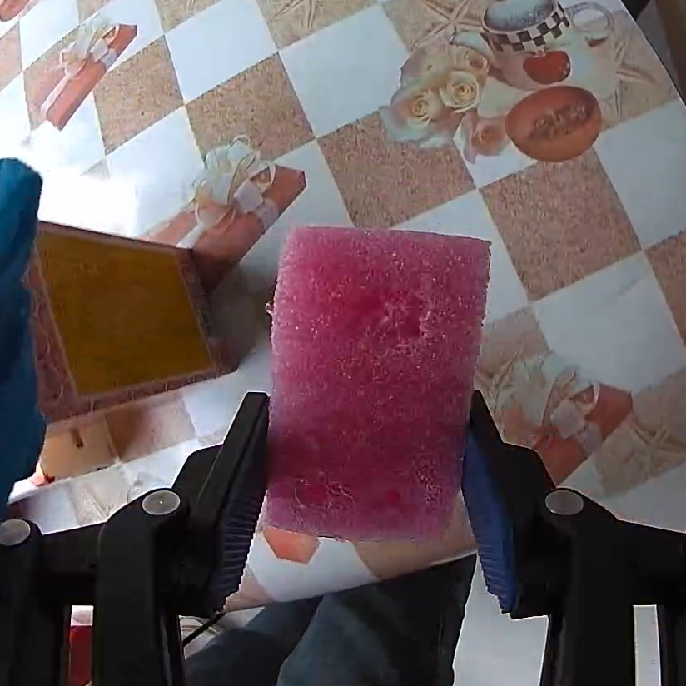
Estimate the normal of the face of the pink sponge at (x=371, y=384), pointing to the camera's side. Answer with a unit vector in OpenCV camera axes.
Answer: (-0.10, 0.13, -0.99)
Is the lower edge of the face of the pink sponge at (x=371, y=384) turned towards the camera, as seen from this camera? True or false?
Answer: false
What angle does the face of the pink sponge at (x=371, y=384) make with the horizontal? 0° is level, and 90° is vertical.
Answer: 8°
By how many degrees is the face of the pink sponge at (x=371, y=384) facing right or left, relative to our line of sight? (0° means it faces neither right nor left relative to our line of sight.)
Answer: left by 3°
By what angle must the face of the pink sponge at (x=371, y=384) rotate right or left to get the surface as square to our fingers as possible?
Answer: turn it right by 4°
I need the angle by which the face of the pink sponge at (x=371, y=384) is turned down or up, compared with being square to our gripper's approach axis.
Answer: up by 15°
